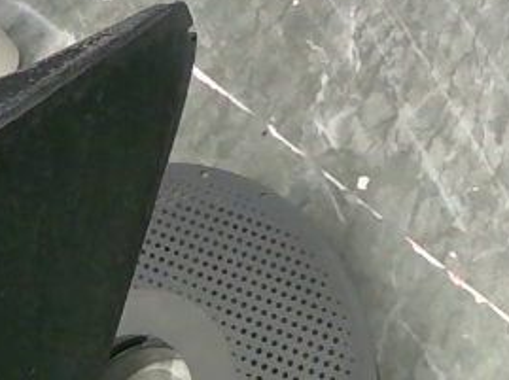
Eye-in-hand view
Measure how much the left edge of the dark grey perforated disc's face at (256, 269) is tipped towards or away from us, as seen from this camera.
10° away

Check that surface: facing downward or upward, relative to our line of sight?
up

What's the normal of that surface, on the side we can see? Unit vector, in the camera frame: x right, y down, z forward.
(-0.17, -0.32, -0.93)

